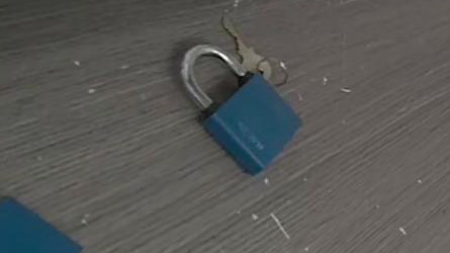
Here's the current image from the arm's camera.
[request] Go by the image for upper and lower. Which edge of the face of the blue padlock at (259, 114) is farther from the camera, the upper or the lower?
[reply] Upper.
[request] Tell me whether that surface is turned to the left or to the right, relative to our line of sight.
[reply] Right.
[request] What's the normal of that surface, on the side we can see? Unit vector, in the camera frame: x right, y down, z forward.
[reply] x=0.50, y=-0.40, z=-0.77
